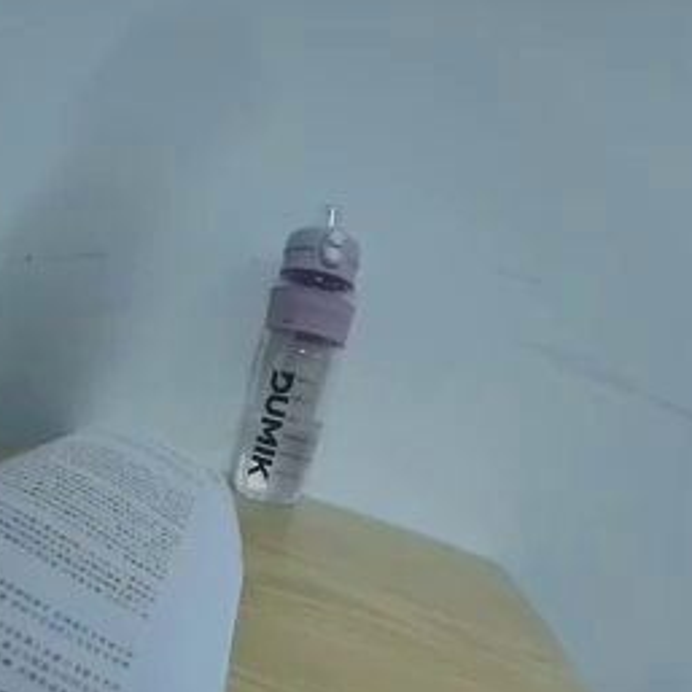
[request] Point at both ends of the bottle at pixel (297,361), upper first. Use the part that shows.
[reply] (331,205) and (260,501)
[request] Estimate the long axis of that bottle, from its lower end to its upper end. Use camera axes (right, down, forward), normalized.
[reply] (0.24, -0.96, 0.16)
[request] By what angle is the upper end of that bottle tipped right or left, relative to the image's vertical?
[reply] 13° right
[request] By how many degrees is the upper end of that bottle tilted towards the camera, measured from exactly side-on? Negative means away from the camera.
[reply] -6
